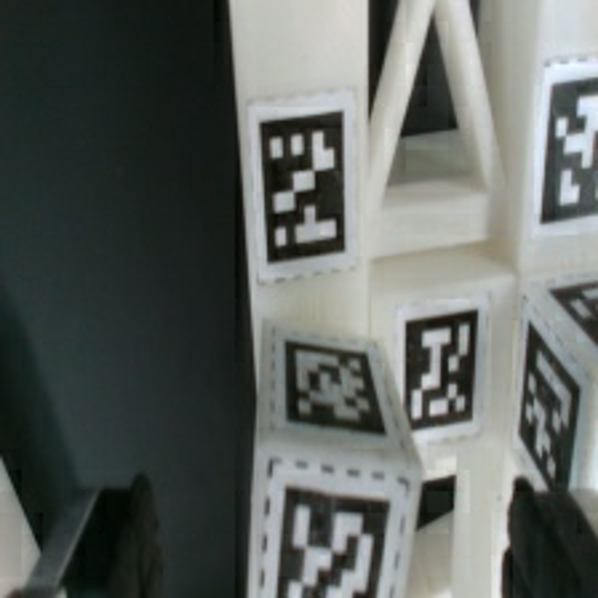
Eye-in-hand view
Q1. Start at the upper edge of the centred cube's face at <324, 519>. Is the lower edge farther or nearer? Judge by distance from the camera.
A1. farther

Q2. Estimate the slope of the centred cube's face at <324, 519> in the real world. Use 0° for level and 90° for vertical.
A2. 2 degrees

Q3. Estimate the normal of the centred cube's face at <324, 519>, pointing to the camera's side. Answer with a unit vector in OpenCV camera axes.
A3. (0.04, 0.38, -0.93)

